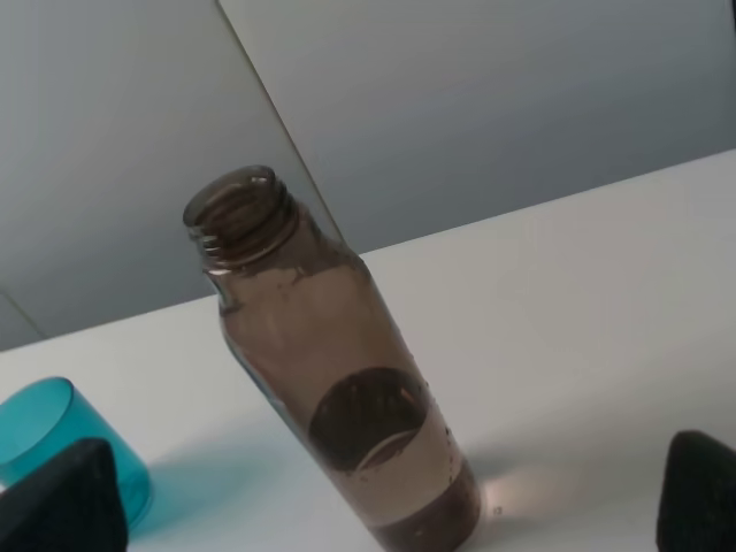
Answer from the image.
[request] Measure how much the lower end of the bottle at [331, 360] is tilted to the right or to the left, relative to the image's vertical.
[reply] right by 32°
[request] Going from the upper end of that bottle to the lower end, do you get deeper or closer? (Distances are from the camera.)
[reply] deeper
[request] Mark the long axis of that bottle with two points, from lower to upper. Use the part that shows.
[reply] [450, 551] and [216, 180]
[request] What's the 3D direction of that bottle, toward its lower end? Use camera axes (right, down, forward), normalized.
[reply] x=0.43, y=0.77, z=0.47
